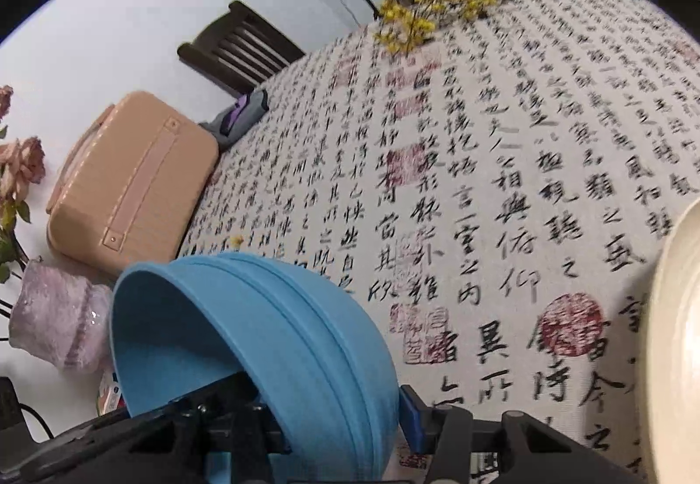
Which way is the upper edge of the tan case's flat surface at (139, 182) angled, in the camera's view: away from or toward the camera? away
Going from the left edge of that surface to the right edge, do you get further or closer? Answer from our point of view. further
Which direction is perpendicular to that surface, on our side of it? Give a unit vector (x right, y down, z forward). [0.81, -0.13, -0.57]
